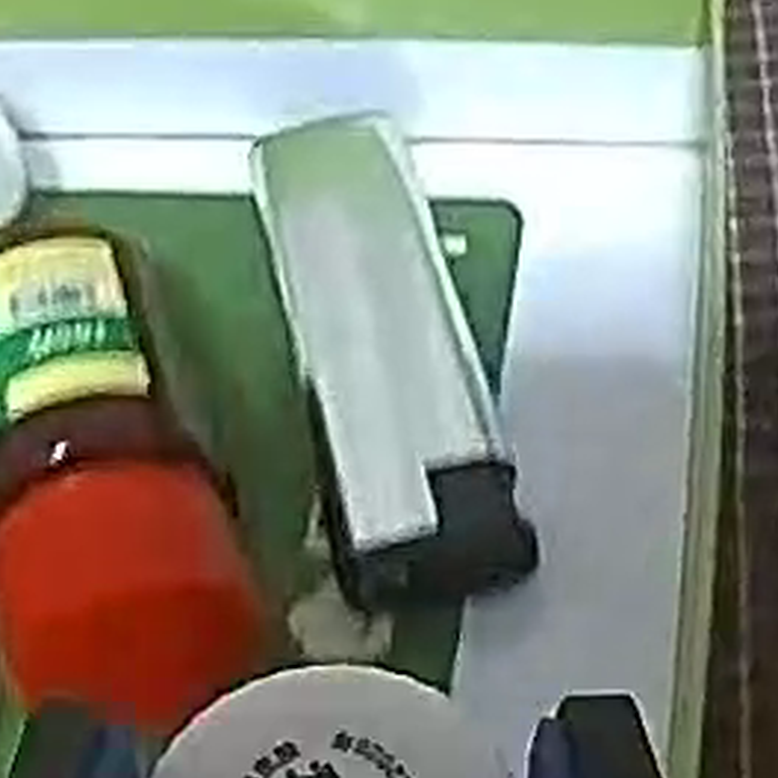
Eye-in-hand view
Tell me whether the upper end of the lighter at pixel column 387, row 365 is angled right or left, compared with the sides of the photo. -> Left
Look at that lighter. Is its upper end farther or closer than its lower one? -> Farther
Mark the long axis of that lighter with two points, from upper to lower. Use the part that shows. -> column 319, row 120 and column 454, row 610
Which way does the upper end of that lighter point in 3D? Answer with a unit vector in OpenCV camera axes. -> x=-0.20, y=-0.73, z=0.66
